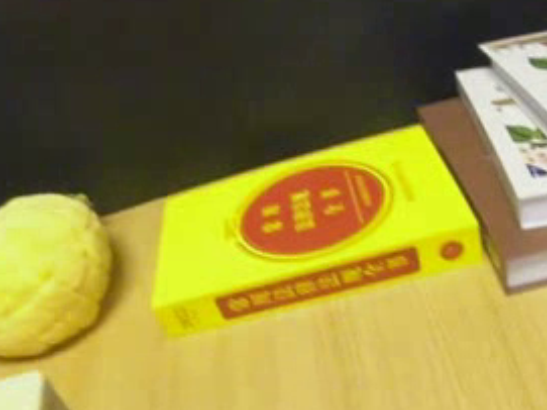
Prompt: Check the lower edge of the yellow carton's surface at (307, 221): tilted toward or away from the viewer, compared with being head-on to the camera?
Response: Toward the viewer.

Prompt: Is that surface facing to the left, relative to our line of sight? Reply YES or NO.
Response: YES

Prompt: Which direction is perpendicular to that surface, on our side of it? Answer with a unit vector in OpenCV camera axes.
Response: x=-0.32, y=-0.80, z=-0.51

